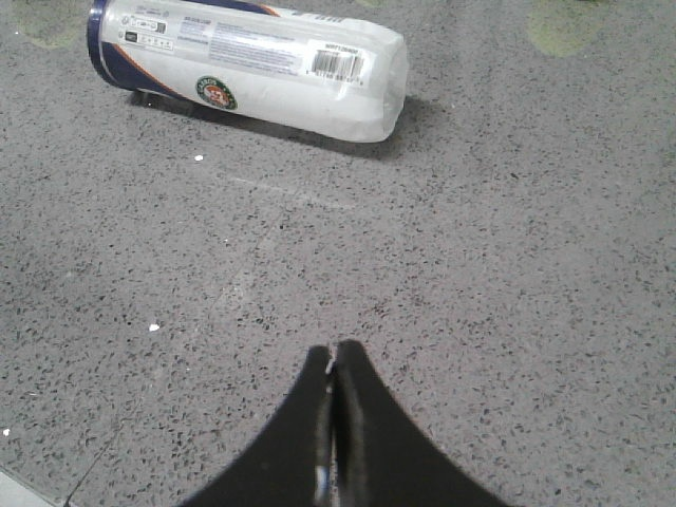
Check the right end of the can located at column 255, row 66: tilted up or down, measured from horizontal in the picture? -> down
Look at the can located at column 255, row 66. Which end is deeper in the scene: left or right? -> left
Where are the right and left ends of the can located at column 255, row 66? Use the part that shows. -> column 406, row 90 and column 87, row 38
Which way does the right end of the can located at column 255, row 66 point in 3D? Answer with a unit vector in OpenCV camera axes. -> [0.94, 0.24, -0.25]
